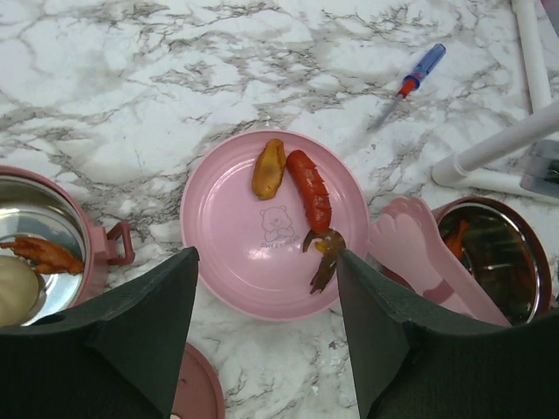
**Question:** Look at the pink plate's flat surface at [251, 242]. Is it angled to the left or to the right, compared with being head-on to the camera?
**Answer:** right

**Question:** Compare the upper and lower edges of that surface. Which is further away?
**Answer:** upper

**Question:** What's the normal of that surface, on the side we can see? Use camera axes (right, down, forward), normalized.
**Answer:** [0.28, -0.24, -0.93]

